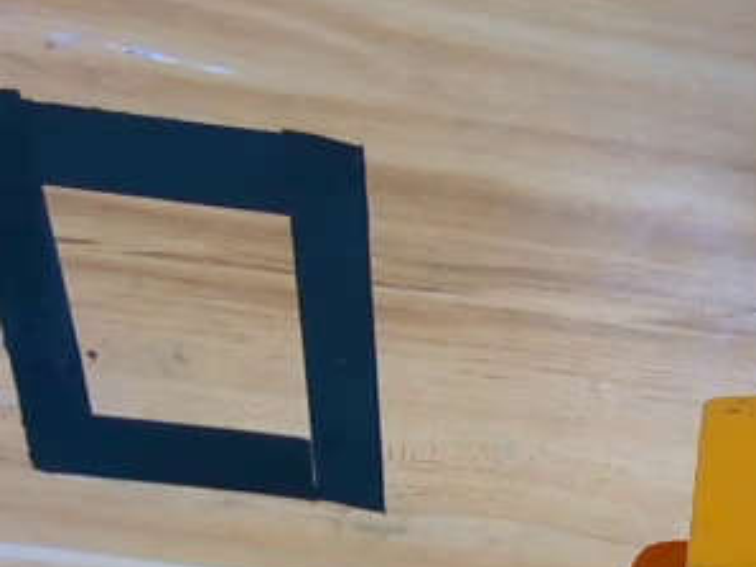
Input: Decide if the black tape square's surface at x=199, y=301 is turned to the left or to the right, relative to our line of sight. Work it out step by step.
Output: Normal (right, down, forward): (-0.39, 0.26, -0.88)
Result: to the left
